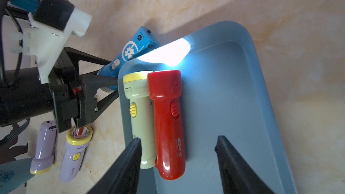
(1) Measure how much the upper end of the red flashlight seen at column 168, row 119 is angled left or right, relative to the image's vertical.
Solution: 4 degrees left
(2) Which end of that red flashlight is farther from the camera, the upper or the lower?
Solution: lower
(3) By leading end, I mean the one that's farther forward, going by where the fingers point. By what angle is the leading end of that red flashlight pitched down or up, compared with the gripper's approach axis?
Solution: 62 degrees up
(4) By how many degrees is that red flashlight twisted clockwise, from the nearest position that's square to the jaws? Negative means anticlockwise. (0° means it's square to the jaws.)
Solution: -6
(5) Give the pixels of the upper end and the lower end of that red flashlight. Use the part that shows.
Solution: column 164, row 70 and column 172, row 179
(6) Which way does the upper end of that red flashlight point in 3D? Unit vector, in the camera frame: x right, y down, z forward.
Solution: x=-0.09, y=-0.98, z=-0.16
